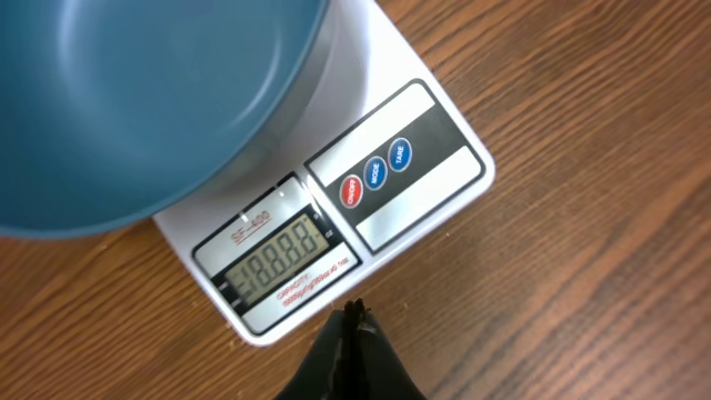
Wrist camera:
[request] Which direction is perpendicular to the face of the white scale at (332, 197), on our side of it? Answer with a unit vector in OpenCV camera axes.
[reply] (-0.07, 0.06, -1.00)
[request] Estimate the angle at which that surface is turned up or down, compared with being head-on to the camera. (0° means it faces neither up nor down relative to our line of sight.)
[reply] 3 degrees down
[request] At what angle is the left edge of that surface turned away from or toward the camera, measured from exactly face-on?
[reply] 7 degrees away
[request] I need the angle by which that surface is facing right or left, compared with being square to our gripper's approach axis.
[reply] 4 degrees left
